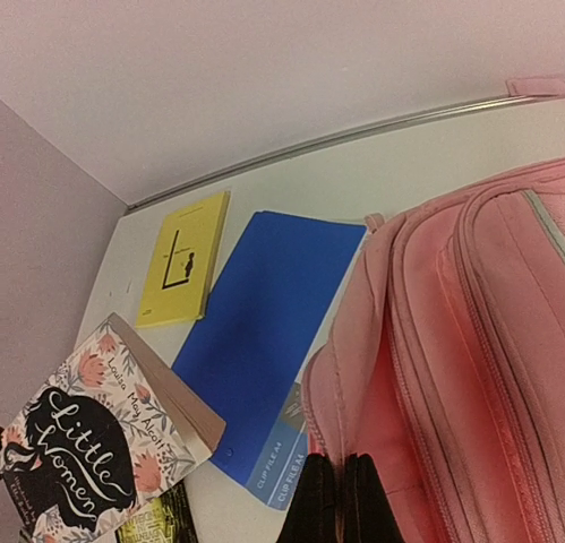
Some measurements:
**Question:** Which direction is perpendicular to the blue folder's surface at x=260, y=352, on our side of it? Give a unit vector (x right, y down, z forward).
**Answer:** x=-0.55, y=-0.46, z=-0.70

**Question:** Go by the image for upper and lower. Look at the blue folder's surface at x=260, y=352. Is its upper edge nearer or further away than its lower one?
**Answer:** Further away.

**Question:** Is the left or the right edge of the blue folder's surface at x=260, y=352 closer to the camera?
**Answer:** Right.

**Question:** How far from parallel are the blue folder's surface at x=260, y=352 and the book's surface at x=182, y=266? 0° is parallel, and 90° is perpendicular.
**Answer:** 2 degrees.

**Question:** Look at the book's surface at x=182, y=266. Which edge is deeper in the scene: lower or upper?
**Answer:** Upper.

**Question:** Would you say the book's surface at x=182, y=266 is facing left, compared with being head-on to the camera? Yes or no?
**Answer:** Yes.

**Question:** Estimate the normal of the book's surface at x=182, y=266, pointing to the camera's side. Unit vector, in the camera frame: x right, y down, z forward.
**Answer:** x=-0.54, y=-0.45, z=-0.72

